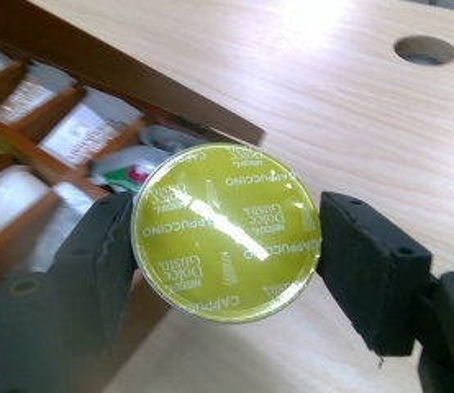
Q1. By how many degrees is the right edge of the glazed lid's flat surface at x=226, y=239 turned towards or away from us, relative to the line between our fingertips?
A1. 3° towards

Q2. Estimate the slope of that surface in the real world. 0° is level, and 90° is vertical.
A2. 20°

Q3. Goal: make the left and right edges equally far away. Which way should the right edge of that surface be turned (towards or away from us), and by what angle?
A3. Turn it 3° towards us

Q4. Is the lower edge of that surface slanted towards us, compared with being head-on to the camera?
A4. Yes

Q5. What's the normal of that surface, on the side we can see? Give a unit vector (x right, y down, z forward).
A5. (0.04, -0.32, -0.95)

